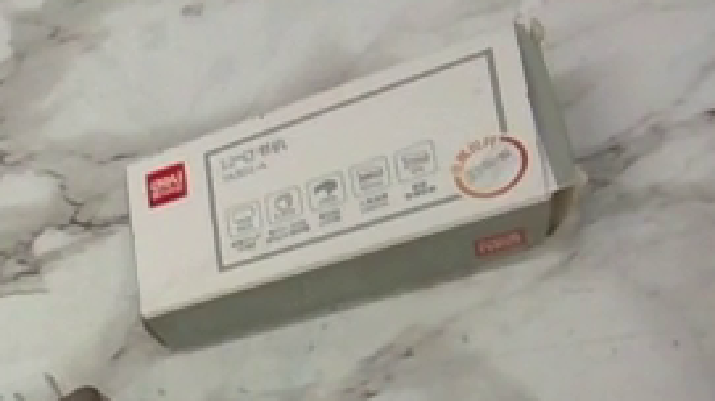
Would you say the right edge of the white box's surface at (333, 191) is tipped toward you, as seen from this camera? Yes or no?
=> yes
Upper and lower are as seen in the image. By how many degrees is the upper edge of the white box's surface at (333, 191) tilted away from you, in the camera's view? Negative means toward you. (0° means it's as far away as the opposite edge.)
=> 26
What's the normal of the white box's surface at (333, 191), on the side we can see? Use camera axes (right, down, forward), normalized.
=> [-0.20, -0.43, -0.88]
